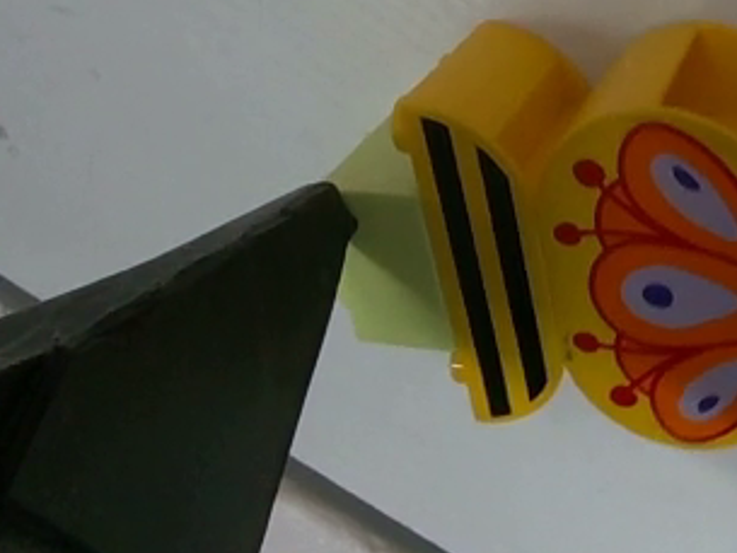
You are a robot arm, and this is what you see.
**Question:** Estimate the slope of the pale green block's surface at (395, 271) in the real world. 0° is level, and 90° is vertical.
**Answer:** 8 degrees

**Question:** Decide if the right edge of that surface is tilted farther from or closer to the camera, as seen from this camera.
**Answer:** closer

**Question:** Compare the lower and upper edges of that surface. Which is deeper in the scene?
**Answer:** lower

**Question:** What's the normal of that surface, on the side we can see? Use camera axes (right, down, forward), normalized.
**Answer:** (-0.57, 0.56, -0.60)

